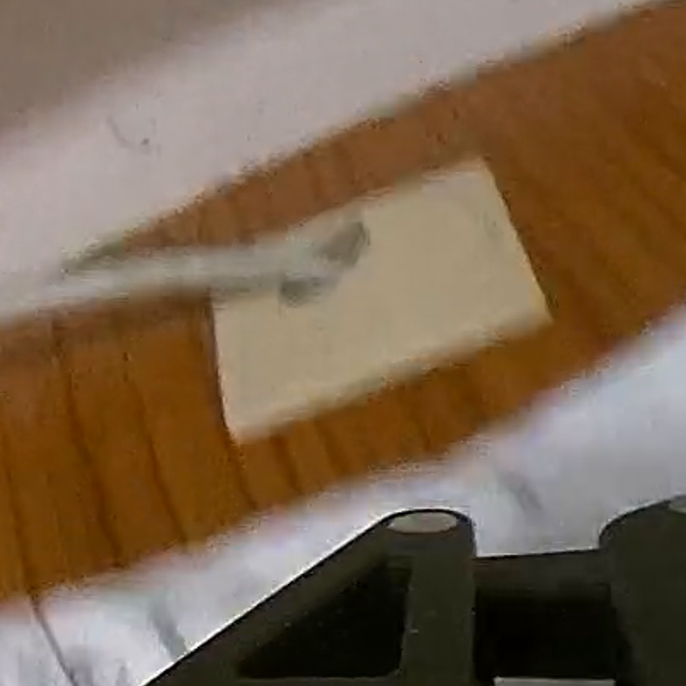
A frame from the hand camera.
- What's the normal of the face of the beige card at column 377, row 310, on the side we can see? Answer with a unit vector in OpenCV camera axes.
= x=-0.35, y=-0.71, z=-0.61
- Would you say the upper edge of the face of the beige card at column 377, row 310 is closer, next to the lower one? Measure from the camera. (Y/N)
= N
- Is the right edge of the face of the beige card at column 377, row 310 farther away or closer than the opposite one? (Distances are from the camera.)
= Closer
